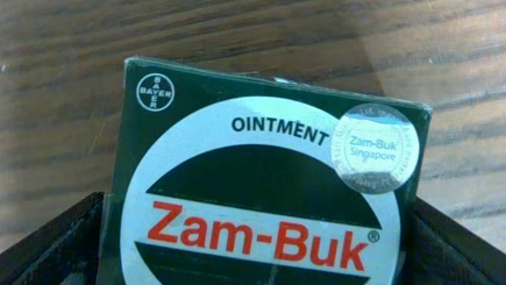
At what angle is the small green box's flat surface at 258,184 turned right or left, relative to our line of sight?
2° right

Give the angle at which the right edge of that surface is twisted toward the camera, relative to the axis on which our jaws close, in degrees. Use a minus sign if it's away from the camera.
0

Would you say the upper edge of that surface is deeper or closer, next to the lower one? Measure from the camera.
closer

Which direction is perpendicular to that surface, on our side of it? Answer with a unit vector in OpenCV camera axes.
x=0.03, y=0.16, z=-0.99

